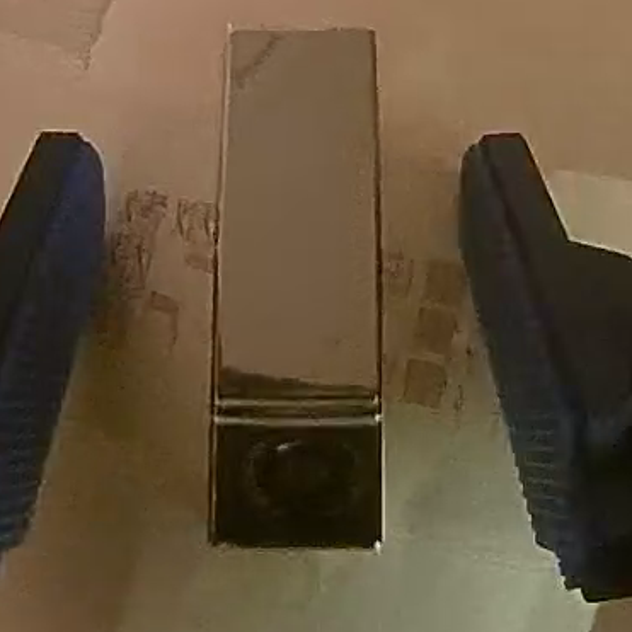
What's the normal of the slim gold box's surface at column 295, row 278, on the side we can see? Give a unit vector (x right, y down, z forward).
[0.02, -0.18, -0.98]

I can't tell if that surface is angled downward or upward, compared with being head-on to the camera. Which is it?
Up

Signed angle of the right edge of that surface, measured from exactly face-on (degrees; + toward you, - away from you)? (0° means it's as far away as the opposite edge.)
0

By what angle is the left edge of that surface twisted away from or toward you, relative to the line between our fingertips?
Away by 1 degree

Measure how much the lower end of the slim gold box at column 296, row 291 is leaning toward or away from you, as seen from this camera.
Toward by 12 degrees

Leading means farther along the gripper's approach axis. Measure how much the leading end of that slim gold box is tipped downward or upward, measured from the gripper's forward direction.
Up by 42 degrees

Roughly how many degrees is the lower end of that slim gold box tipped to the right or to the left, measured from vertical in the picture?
Right by 1 degree

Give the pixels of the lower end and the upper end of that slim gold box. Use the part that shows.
column 299, row 550 and column 293, row 28

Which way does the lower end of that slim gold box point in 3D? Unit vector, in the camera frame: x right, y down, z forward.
[0.02, 0.98, -0.18]

